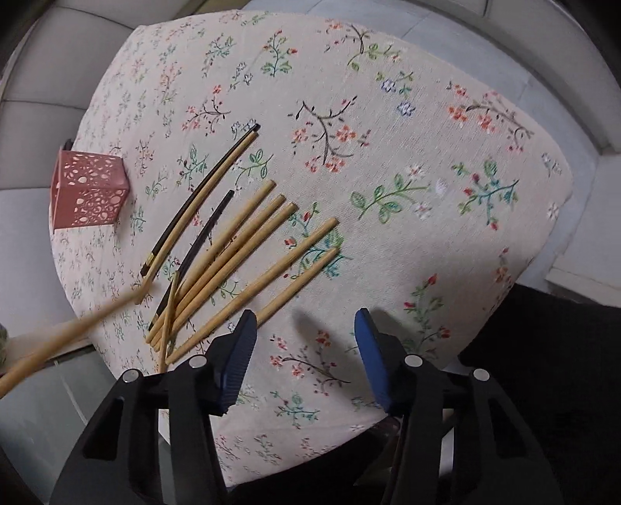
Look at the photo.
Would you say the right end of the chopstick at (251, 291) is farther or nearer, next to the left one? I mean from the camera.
nearer
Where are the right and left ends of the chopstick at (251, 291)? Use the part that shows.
(336, 219) and (167, 364)
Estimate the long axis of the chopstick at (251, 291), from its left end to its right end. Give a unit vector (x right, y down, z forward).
[0.73, -0.59, -0.34]
